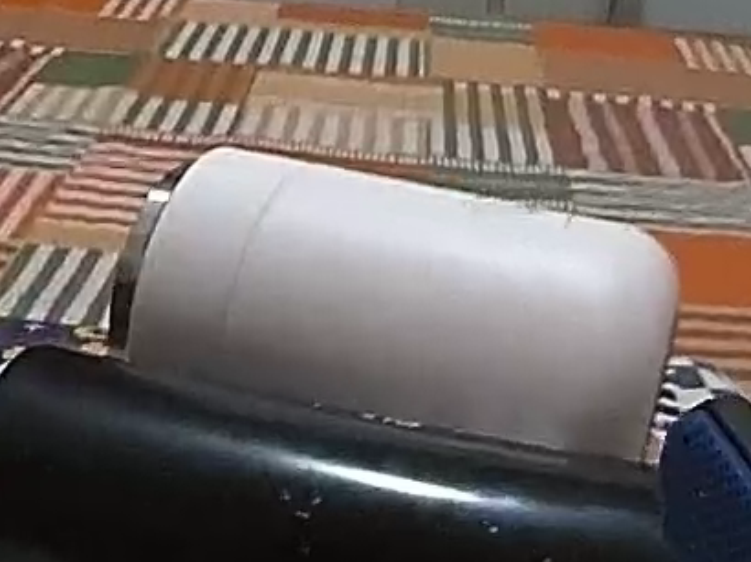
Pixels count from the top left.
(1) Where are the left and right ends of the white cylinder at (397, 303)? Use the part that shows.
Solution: (124, 245) and (669, 354)
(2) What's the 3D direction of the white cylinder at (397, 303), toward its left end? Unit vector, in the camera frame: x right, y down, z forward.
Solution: (-0.95, -0.19, 0.23)
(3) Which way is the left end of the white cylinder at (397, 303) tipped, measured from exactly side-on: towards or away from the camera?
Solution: away from the camera
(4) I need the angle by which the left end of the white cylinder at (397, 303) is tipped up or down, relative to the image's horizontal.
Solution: up by 11°
